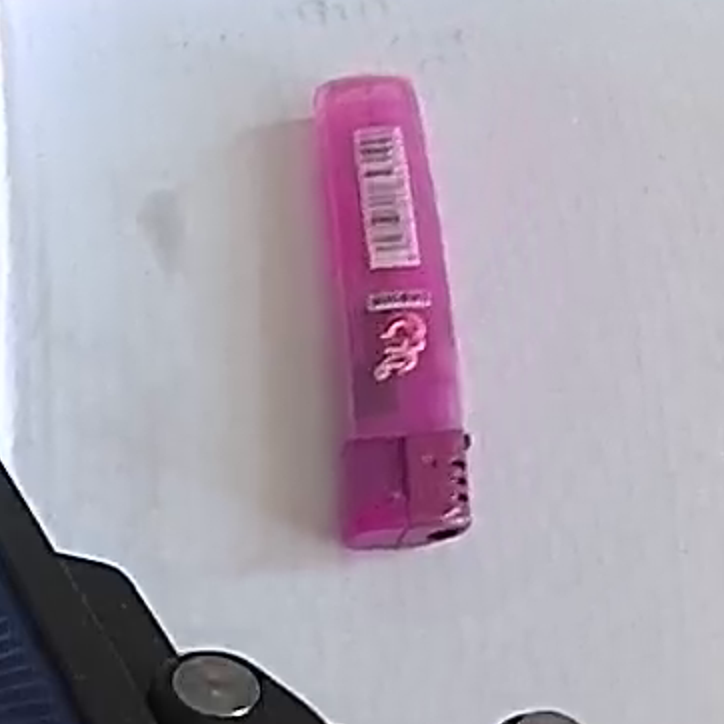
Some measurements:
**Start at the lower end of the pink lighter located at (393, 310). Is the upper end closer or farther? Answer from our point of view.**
Farther.

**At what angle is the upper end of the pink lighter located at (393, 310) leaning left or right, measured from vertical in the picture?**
Left by 6°.

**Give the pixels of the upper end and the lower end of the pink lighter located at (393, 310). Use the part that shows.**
(360, 75) and (407, 548)

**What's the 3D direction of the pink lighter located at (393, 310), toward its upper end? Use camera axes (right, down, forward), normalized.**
[-0.09, -0.90, 0.42]

